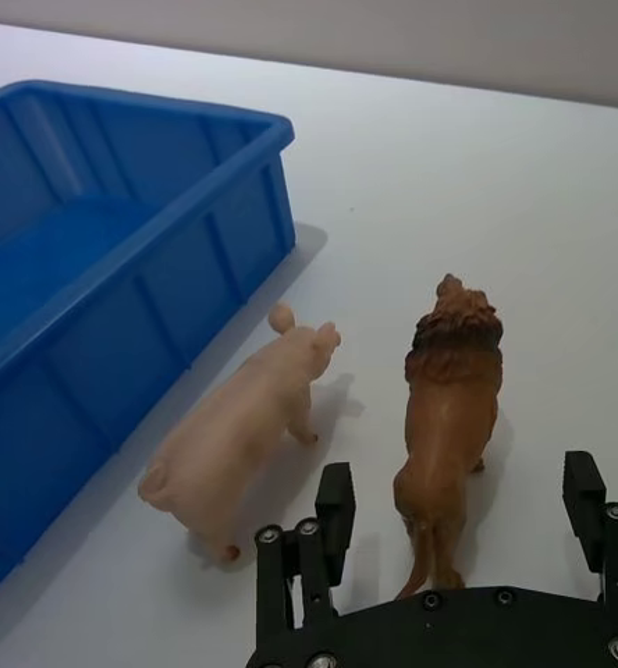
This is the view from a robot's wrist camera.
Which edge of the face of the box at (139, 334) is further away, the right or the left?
the right edge
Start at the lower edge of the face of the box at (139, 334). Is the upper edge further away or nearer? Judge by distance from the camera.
nearer
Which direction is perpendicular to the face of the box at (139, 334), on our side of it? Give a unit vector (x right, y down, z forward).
x=0.88, y=0.28, z=-0.38
